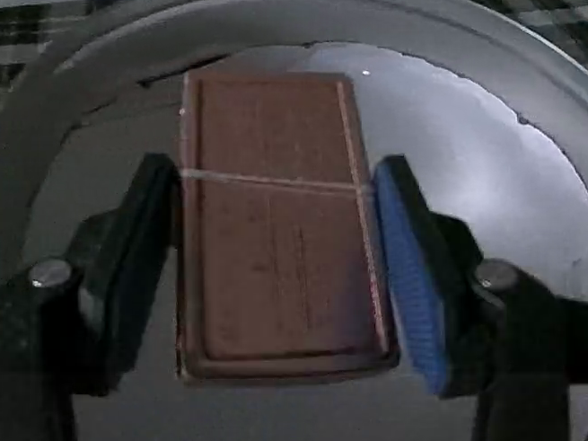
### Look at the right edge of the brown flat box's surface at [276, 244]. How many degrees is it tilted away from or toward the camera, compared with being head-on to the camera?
6° away.

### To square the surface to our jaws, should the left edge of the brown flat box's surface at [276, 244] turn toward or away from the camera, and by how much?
Turn it 5° away from the camera.

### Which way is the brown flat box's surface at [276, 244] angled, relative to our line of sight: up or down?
Up.

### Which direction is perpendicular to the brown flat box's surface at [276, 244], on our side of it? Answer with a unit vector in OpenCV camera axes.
(0.12, -0.43, -0.90)

